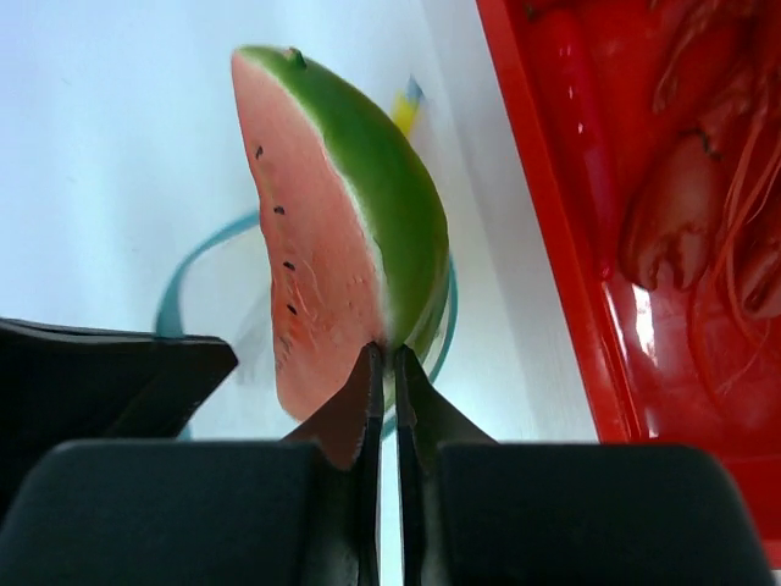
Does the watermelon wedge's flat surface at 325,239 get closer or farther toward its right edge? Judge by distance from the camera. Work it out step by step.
Normal (right, down, forward): [-0.71, 0.33, -0.62]
Result: closer
